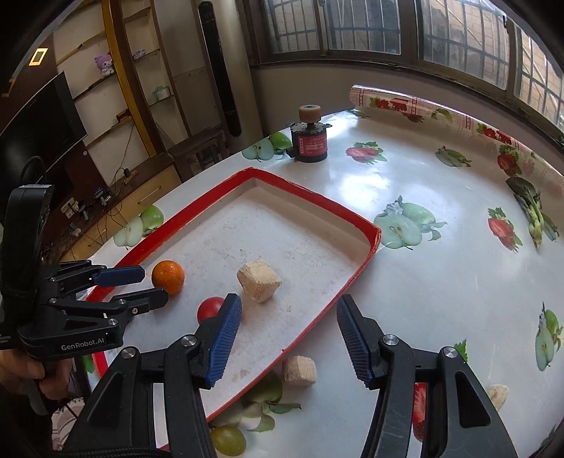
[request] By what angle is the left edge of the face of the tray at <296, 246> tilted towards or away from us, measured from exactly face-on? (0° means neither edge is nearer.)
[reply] away from us by 7 degrees
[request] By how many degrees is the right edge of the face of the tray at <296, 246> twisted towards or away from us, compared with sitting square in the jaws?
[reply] towards us by 7 degrees
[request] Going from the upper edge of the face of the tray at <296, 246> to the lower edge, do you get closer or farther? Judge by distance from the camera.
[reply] closer
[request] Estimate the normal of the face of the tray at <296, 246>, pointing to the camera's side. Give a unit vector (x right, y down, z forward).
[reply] (-0.15, -0.67, -0.73)
